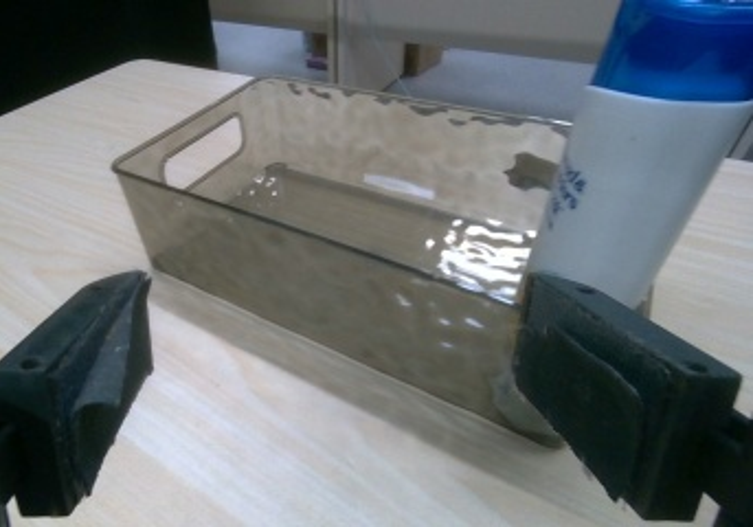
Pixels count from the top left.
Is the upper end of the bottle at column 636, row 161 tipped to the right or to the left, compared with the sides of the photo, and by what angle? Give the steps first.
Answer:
Ends: upper column 705, row 1; lower column 582, row 291
Result: 23 deg right.
